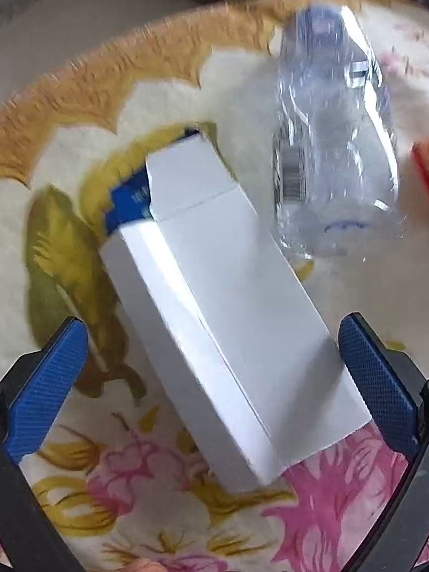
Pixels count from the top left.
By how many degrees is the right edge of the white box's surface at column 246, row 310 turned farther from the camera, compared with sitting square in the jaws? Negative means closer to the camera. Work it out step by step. Normal (right, down, forward): (0.10, -0.25, -0.96)
Line between the fingertips: (1.00, 0.00, 0.02)
Result: 5
